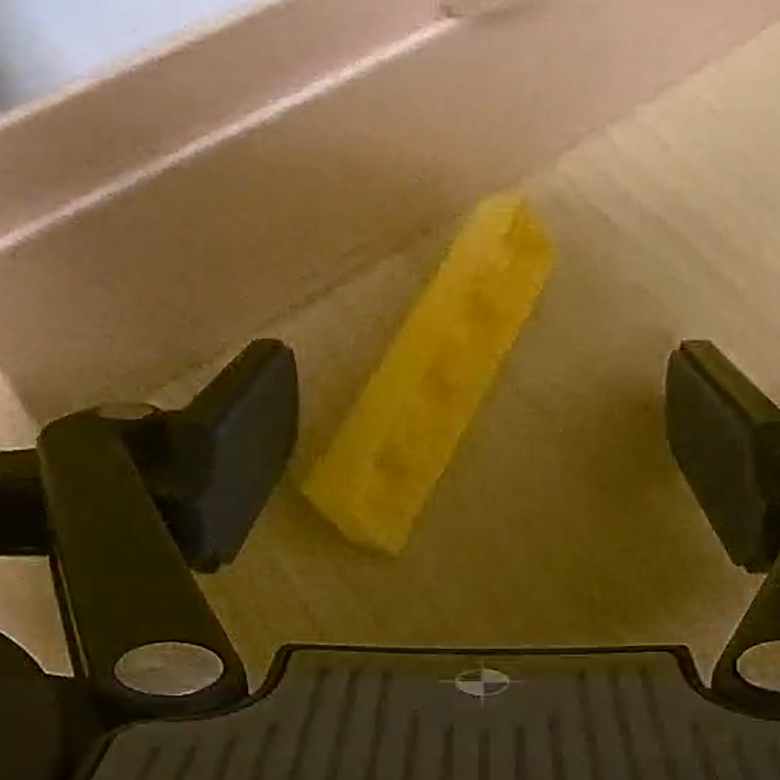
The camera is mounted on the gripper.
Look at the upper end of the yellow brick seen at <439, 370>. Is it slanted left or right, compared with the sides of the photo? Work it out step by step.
Ends: upper <532, 202>; lower <344, 536>
Result: right

